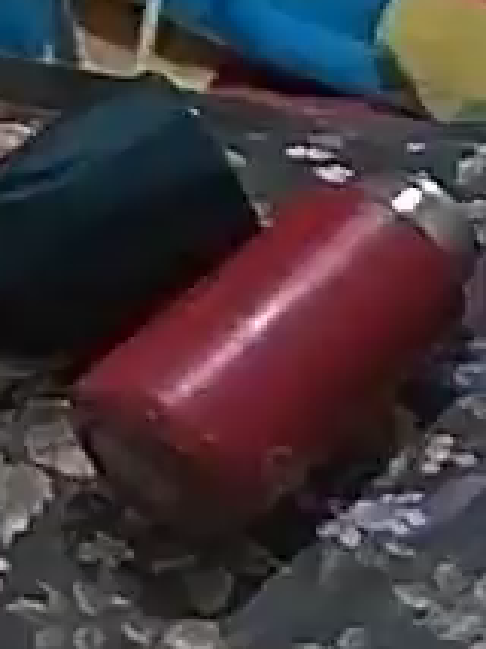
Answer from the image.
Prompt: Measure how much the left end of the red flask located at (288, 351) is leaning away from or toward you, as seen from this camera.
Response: Toward by 28 deg.

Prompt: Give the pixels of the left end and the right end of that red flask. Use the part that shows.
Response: (119, 498) and (454, 198)

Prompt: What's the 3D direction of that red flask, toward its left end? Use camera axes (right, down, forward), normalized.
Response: x=-0.65, y=0.61, z=-0.46

